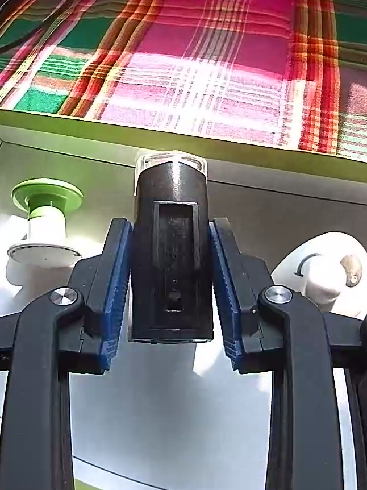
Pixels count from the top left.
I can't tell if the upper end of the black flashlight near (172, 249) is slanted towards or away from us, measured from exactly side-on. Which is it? away
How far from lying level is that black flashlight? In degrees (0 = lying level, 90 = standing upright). 6°
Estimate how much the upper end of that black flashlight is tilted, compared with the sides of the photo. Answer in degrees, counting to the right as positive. -4
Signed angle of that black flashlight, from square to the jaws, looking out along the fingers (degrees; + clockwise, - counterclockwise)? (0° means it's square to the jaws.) -5
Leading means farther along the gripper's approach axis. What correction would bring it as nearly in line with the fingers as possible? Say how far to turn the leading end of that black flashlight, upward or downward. turn it down by 46°
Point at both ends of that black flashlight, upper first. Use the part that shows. (166, 153) and (178, 343)
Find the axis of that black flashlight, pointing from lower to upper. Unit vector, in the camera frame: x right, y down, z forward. [-0.07, -0.98, 0.20]
